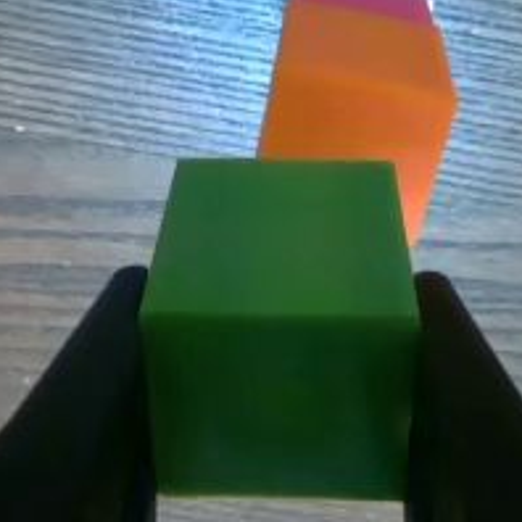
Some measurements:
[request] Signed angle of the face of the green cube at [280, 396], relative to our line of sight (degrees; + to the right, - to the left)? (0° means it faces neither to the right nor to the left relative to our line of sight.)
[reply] -4
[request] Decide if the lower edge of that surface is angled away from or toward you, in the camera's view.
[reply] away
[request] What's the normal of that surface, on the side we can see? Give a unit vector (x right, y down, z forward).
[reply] x=-0.07, y=0.50, z=-0.87
